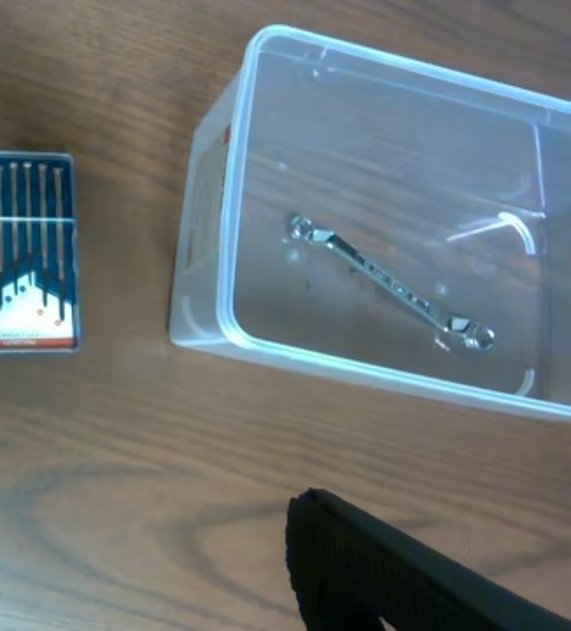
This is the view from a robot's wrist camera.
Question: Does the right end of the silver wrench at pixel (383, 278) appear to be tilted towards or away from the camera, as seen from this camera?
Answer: away

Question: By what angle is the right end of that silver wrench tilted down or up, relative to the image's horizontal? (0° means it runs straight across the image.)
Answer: down by 34°

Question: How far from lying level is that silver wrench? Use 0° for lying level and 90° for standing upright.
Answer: 1°

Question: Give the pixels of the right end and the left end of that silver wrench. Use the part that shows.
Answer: (487, 349) and (292, 216)

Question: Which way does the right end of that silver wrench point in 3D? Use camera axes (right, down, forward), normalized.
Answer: (0.74, 0.54, 0.41)

